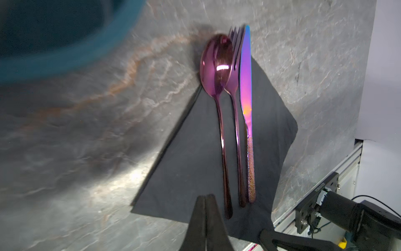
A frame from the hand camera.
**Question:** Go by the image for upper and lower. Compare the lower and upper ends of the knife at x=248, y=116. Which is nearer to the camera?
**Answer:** The upper end.

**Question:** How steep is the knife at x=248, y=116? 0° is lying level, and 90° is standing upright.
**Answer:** 1 deg.

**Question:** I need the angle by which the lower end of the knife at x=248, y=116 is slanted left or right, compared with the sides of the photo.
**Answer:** Right by 3 deg.

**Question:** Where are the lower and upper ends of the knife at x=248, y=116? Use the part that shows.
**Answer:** x=252, y=203 and x=243, y=26

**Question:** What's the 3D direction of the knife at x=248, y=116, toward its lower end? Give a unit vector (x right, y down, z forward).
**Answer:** [0.14, 0.96, 0.26]

